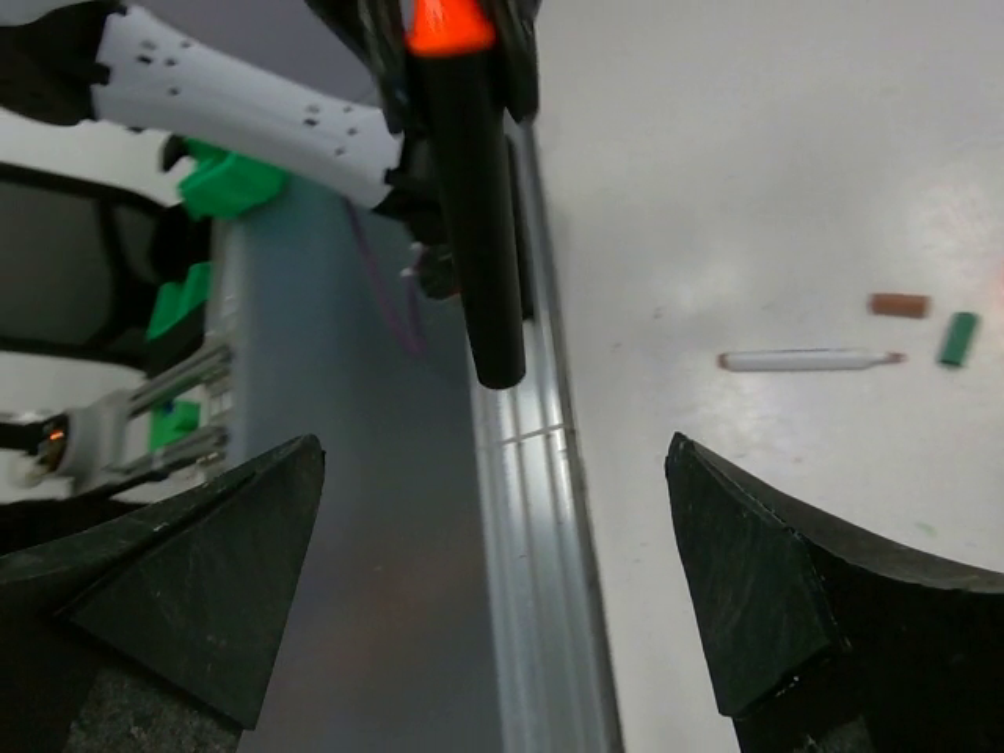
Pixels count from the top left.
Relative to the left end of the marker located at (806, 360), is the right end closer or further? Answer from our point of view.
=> closer
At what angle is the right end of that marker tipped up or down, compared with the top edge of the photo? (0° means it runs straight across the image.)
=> 2° up
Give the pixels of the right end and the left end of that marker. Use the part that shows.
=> (905, 357) and (717, 362)
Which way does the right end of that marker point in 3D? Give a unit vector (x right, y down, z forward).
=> (0.79, -0.01, -0.62)
